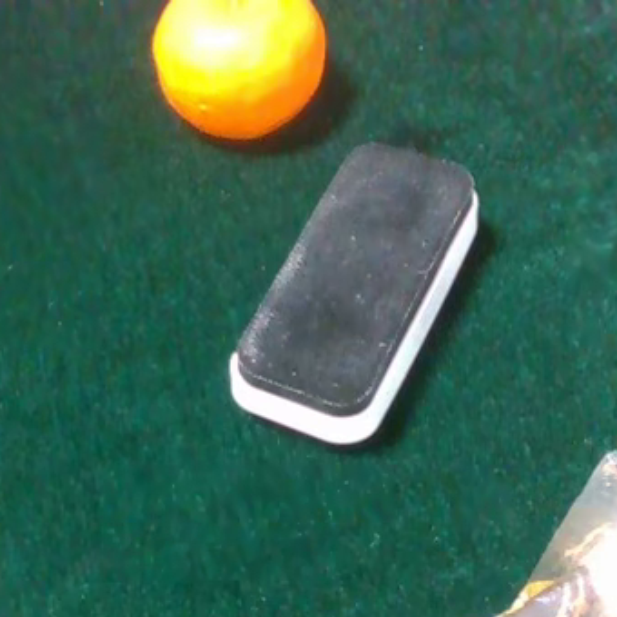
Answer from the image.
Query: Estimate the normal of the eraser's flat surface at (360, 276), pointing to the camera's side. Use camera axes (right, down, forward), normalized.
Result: x=-0.01, y=-0.60, z=-0.80
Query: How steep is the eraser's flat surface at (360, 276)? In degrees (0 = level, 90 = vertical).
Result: 2 degrees.
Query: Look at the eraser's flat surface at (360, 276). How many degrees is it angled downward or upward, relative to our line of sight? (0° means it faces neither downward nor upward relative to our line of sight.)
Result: 38 degrees upward.
